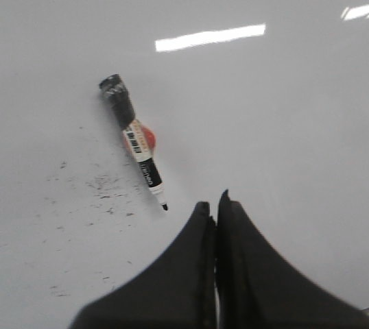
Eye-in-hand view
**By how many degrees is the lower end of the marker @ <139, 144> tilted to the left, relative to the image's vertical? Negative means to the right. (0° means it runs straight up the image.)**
-23

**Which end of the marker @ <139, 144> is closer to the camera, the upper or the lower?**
Upper.

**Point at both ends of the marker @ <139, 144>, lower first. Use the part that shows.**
<167, 210> and <109, 76>

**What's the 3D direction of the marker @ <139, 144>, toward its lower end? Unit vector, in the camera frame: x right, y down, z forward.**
[0.34, 0.88, 0.34]

